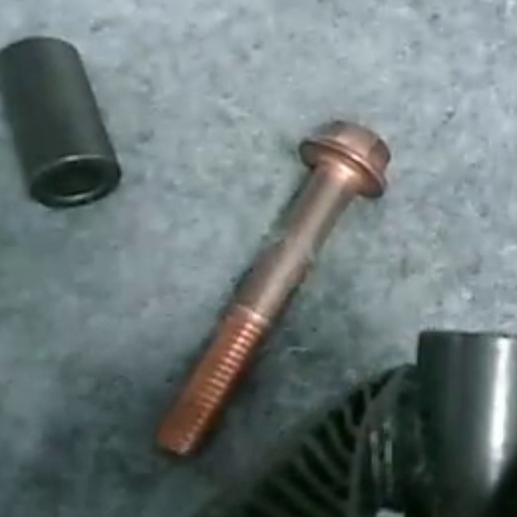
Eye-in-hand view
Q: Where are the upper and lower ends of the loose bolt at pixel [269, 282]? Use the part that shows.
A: [361, 124] and [169, 453]
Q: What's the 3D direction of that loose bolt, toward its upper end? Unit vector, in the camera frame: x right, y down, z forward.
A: x=0.47, y=-0.83, z=0.28
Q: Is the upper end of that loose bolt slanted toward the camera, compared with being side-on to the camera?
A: No.
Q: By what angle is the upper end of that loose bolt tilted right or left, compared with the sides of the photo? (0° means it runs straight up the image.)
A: 30° right.
